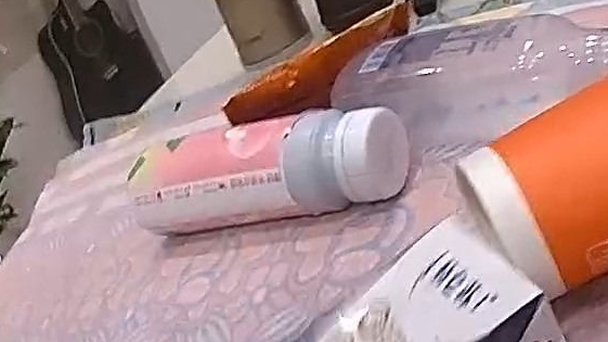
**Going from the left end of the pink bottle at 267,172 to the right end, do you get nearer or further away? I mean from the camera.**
nearer

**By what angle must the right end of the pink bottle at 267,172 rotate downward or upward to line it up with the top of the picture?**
turn it 9 degrees downward

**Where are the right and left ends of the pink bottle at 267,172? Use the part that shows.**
409,152 and 127,197

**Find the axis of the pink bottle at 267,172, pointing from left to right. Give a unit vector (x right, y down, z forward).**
(0.81, -0.10, -0.58)

